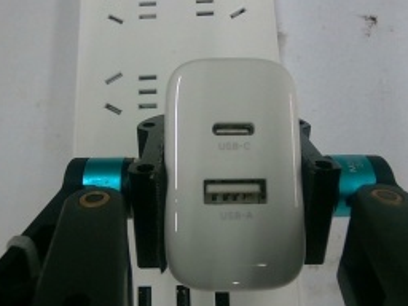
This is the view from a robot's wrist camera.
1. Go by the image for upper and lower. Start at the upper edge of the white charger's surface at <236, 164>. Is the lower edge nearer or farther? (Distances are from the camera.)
Nearer
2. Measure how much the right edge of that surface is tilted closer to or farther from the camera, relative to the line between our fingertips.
3° closer to the camera
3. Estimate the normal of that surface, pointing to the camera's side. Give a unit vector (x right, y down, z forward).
[-0.01, -0.26, -0.97]
